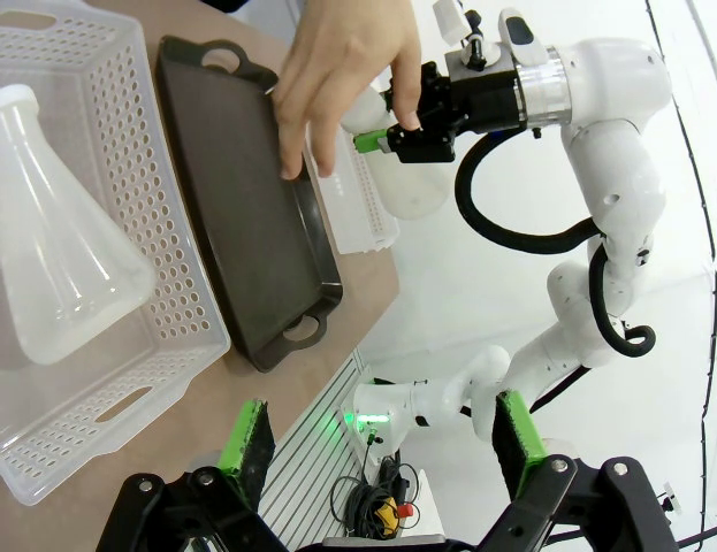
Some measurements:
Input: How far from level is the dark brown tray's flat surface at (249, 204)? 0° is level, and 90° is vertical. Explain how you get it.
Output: Normal (right, down, forward): x=0.91, y=-0.21, z=-0.35
Up: x=0.91, y=-0.21, z=-0.35
Result: 0°
